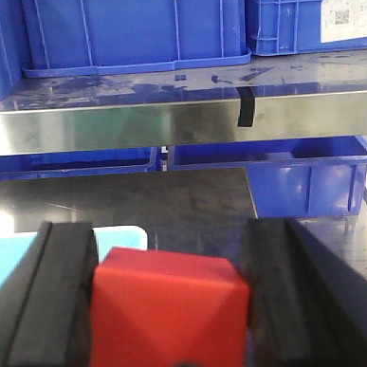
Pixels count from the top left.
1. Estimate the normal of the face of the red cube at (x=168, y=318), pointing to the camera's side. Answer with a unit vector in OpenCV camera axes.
(0.06, 0.25, -0.97)
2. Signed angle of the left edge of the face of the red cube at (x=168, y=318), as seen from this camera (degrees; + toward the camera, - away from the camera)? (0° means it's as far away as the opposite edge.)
2
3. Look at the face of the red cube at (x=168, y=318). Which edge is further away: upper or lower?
Lower.
